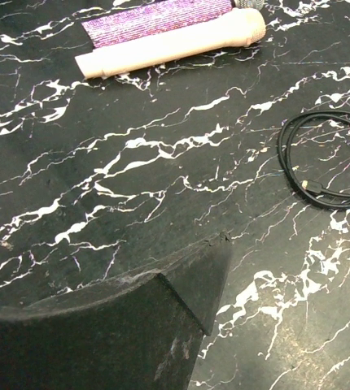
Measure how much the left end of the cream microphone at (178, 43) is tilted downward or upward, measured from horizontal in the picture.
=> 14° down
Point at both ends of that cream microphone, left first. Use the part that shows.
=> (80, 68) and (264, 22)
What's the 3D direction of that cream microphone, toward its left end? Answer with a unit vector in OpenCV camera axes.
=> (-0.91, 0.42, 0.01)
